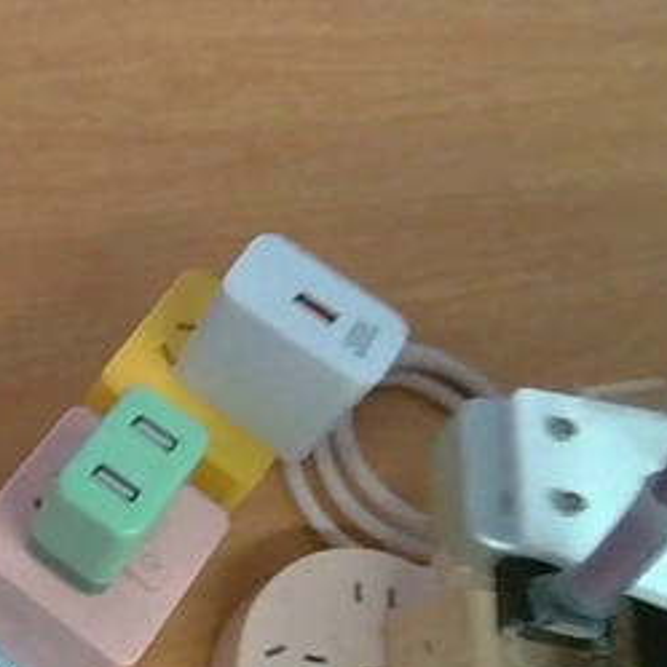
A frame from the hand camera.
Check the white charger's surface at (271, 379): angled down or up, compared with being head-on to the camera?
down
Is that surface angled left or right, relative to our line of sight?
left
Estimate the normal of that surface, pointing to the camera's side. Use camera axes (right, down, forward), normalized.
x=-0.40, y=0.63, z=-0.66
